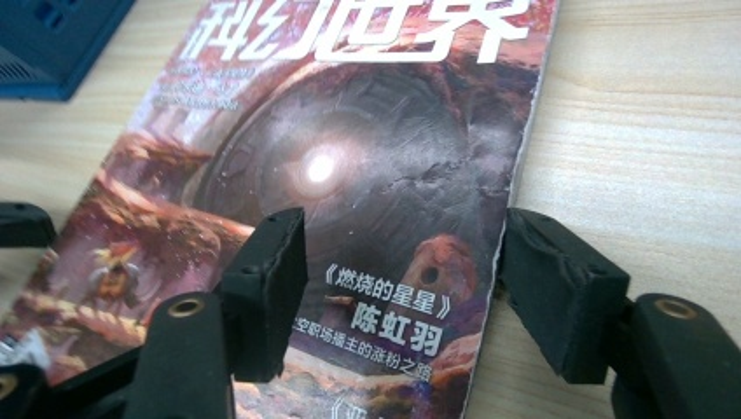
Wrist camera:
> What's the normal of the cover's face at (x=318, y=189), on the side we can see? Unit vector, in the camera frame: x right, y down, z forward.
[-0.32, -0.41, -0.85]
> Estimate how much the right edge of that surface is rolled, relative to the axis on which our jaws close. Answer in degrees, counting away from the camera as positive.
-19
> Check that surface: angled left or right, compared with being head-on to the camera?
left
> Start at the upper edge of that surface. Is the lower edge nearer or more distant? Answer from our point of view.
nearer
